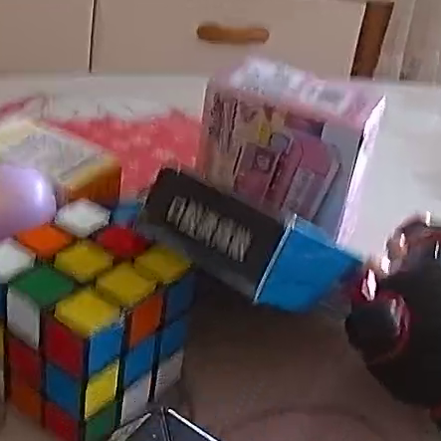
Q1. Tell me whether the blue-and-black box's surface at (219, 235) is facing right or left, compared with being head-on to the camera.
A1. Left

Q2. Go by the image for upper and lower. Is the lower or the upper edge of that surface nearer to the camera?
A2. The lower edge

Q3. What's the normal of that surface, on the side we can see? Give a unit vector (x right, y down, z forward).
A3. (-0.55, -0.20, -0.81)

